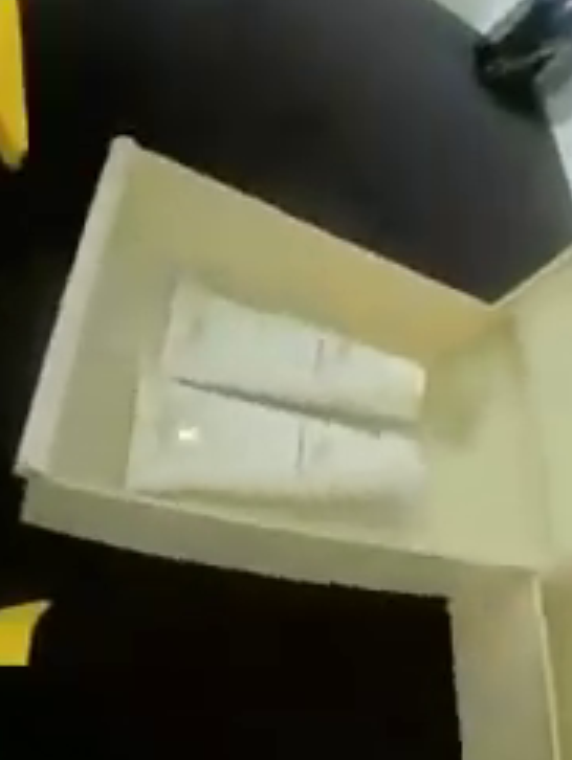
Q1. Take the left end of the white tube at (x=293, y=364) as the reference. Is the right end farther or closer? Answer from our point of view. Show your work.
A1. Ends: right (x=421, y=397); left (x=165, y=329)
Axis, left to right (right, down, forward): x=0.96, y=0.25, z=0.15
Result: Farther.

